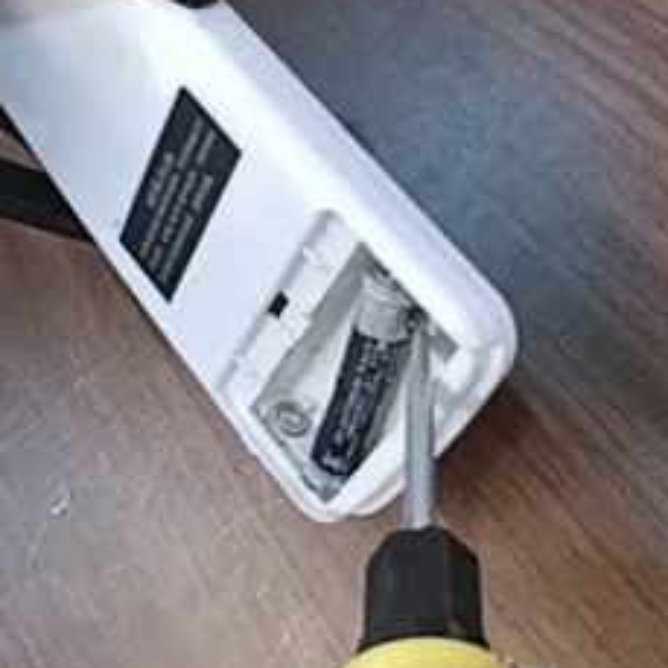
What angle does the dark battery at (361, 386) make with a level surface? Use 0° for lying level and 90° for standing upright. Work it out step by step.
Ends: upper (399, 276); lower (323, 495)
Axis, lower to upper (right, down, forward): (0.25, -0.80, -0.54)
Up: (-0.39, -0.30, -0.87)
Result: 38 deg.
